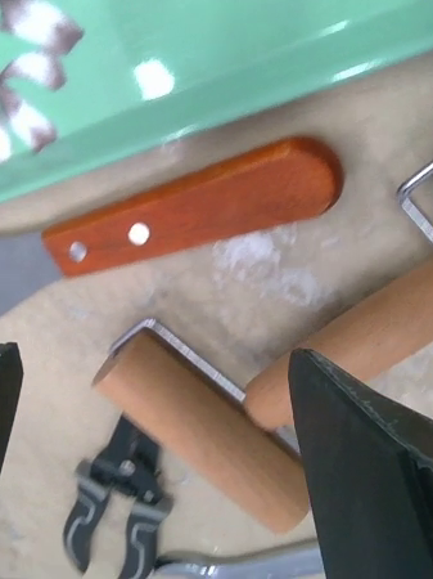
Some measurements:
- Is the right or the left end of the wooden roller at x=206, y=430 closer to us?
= left
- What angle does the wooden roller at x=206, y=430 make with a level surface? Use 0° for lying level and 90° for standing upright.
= 2 deg
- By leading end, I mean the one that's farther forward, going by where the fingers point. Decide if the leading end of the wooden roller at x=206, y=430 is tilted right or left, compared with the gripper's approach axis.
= left
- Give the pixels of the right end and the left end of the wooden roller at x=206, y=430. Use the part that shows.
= x=303, y=518 and x=117, y=349
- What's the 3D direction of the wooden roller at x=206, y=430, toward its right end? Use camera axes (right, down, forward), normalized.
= [0.70, 0.68, 0.22]
